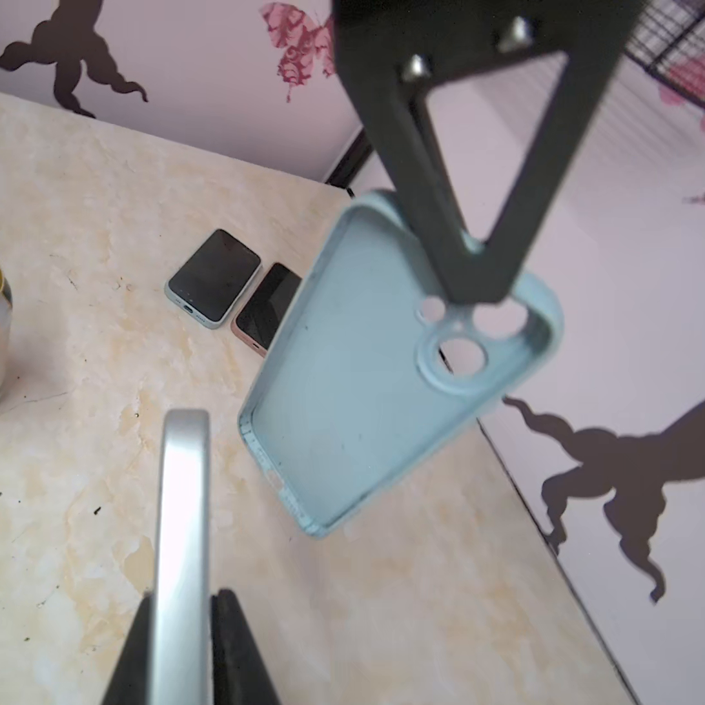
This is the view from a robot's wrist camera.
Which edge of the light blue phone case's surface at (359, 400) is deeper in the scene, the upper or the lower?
Lower.

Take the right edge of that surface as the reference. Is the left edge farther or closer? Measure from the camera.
Farther.

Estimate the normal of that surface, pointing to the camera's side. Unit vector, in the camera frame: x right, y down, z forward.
(-0.58, 0.25, -0.77)

